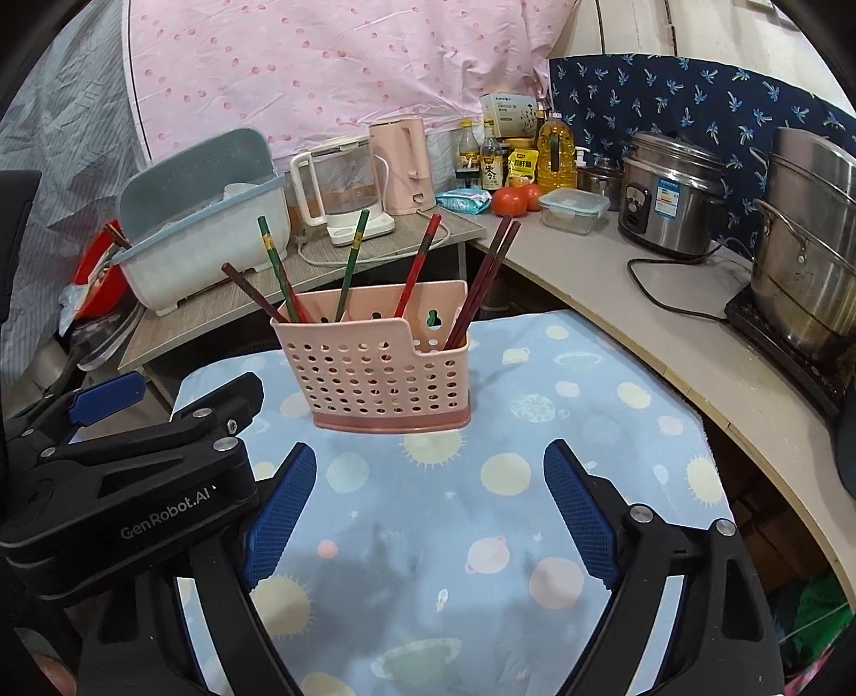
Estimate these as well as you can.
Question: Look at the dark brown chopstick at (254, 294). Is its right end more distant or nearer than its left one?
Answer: More distant.

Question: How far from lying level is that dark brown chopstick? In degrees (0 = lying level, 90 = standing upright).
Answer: 68 deg.

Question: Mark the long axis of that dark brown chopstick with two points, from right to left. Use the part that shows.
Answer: (286, 324) and (223, 264)

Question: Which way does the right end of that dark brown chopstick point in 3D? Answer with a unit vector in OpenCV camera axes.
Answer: x=0.40, y=0.55, z=0.74

